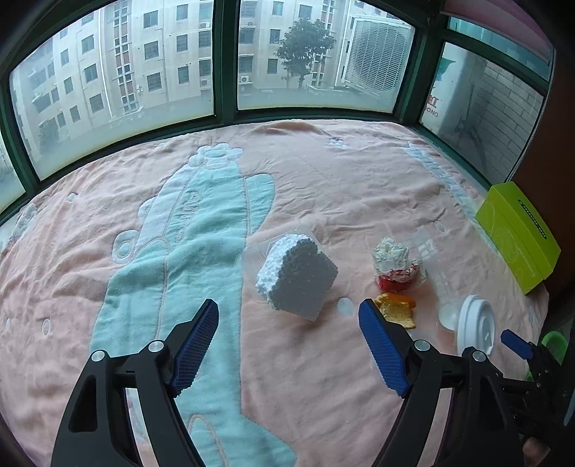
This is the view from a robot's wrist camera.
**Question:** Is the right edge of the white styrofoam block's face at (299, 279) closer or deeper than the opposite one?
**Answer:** deeper

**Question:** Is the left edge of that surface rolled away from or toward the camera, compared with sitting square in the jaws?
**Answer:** toward the camera

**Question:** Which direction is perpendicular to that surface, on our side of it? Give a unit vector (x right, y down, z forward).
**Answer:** [0.54, 0.01, -0.84]

